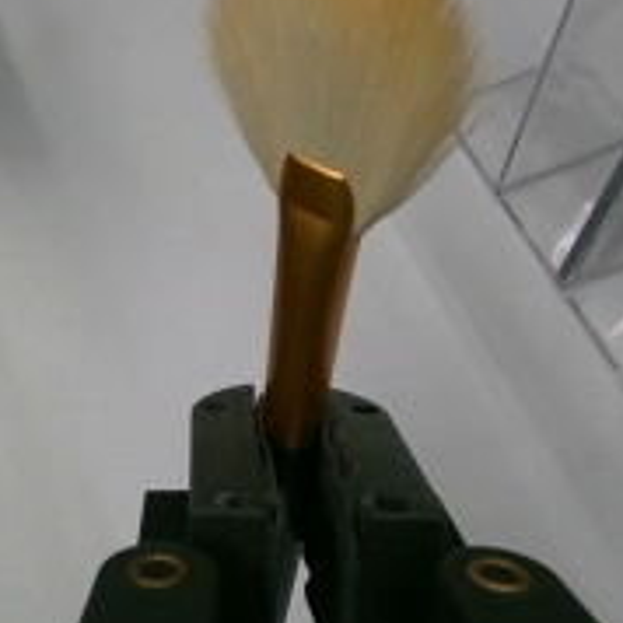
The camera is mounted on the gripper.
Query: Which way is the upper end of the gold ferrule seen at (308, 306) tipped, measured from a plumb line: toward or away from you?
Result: away from me
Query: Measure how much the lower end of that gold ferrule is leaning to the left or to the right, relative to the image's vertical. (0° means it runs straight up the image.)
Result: to the left by 6 deg
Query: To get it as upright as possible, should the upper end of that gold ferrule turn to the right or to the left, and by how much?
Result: turn it to the left by 5 deg
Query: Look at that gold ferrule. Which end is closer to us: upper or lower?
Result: the upper end
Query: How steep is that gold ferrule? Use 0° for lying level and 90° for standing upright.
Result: 51 deg
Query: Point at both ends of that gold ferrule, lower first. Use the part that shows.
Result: (295, 449) and (323, 157)
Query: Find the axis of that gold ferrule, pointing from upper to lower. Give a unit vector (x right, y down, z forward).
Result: (-0.08, 0.92, 0.39)
